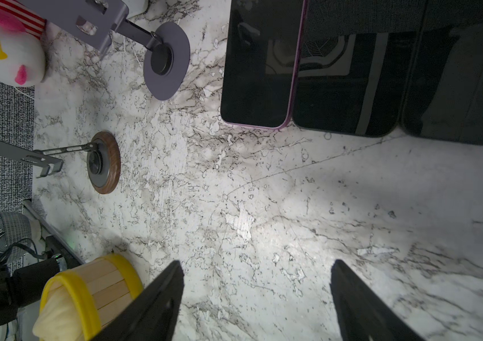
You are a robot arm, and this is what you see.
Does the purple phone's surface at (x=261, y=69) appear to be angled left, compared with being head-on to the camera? yes
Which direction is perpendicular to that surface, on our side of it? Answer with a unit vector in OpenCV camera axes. (-0.55, 0.06, -0.83)
